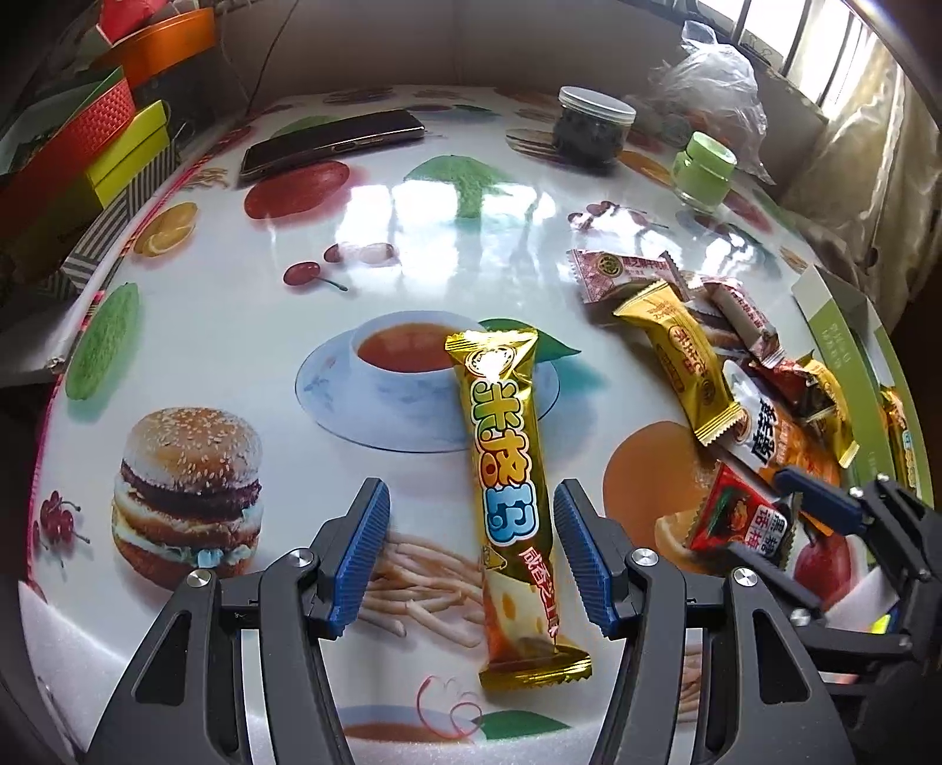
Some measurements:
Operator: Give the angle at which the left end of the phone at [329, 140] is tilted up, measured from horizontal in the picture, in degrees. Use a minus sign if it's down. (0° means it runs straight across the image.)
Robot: -15
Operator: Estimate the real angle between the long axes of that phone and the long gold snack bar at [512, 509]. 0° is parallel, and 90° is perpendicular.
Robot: 71°
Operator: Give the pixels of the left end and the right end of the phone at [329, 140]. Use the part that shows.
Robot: [237, 171] and [424, 122]
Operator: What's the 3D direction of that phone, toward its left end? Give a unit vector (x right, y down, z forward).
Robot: [-0.91, 0.33, -0.26]
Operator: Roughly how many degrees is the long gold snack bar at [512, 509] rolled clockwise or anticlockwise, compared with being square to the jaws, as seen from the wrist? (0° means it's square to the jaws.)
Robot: Anticlockwise by 6°
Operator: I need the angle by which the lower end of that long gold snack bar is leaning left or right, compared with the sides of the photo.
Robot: Right by 6°
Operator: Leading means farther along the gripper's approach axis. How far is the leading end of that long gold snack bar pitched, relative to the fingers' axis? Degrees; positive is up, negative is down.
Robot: 54
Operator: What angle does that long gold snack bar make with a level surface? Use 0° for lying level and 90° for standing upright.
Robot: 6°
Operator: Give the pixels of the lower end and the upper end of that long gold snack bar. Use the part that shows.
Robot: [527, 687] and [491, 327]
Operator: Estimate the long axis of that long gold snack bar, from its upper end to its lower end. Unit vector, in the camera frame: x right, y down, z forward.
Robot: [0.08, 0.92, -0.39]
